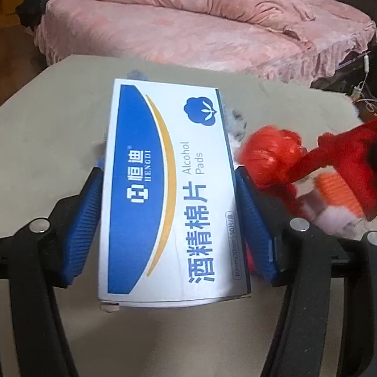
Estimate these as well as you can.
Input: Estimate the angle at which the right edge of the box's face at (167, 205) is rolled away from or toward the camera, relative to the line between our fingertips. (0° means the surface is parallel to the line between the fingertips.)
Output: 10° away.
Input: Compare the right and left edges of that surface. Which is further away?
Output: Right.
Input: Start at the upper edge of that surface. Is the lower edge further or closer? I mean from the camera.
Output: Closer.
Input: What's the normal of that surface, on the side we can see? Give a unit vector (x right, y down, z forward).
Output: (0.25, -0.35, -0.90)
